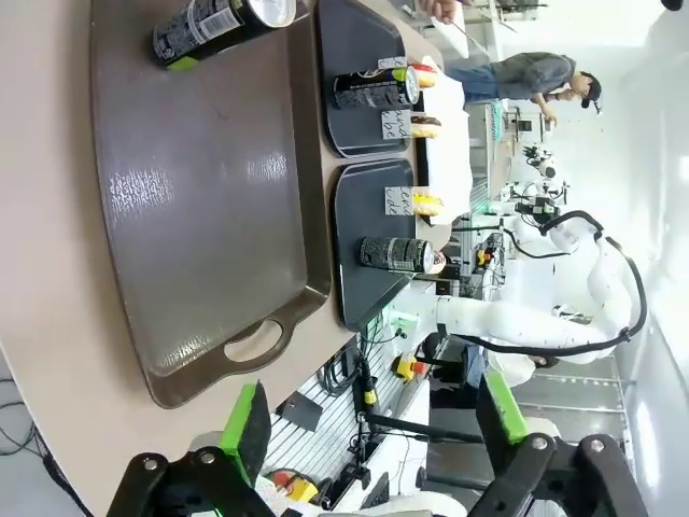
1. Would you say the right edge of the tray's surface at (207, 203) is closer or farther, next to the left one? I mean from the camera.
Farther.
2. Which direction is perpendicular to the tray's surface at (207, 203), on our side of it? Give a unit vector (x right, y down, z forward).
(0.87, 0.07, -0.48)
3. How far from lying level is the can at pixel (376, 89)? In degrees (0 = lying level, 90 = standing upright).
85 degrees.
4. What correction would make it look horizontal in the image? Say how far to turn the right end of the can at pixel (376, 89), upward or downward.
Turn it down by 5 degrees.
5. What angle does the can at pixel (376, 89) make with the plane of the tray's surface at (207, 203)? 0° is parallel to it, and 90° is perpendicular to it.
84 degrees.
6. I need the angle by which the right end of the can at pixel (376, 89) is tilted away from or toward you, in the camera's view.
Toward by 29 degrees.
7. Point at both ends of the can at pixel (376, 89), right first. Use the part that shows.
(419, 85) and (333, 93)
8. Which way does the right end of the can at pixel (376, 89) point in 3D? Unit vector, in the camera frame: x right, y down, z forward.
(0.83, 0.14, -0.54)
